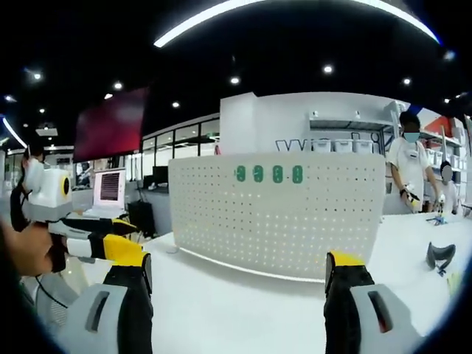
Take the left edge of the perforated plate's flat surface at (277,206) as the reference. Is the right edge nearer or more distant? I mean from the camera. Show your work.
Normal (right, down, forward): (-0.45, 0.05, -0.89)
Result: nearer
